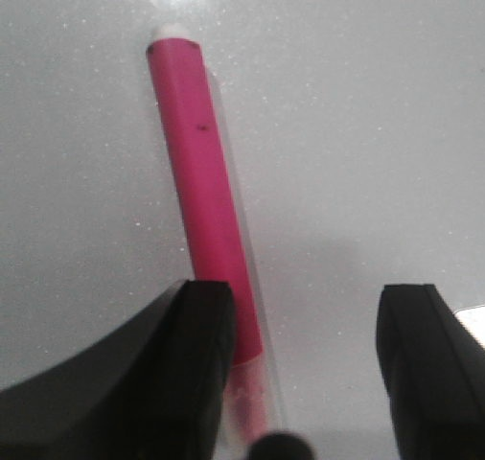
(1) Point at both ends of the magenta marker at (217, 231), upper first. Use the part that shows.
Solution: (162, 25) and (269, 436)
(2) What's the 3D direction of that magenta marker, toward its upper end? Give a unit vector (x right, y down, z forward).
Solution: (-0.25, -0.97, -0.06)
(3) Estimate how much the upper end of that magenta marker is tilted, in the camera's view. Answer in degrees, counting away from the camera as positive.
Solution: -4
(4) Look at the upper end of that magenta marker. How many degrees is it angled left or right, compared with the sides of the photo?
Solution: 15° left
